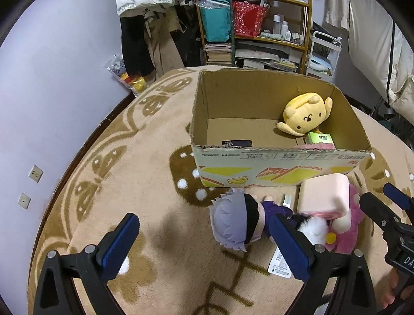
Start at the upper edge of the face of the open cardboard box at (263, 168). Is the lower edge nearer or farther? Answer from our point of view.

Farther

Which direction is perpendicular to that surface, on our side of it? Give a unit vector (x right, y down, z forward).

[-0.03, 0.87, -0.49]

